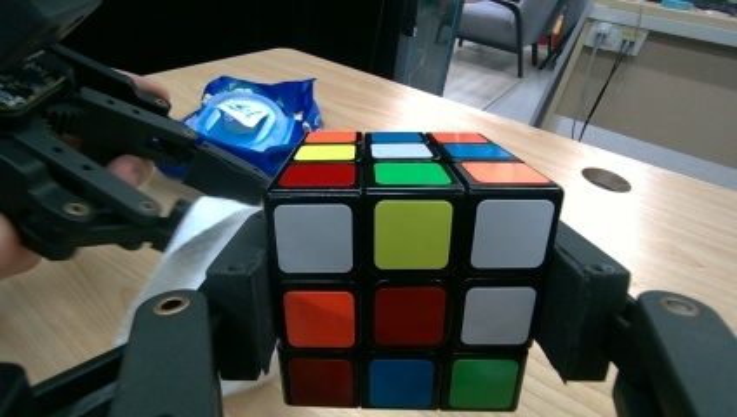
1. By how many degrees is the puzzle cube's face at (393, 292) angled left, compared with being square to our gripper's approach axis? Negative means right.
-1
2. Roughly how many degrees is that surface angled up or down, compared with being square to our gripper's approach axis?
3° down
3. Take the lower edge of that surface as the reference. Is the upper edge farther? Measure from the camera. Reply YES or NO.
NO
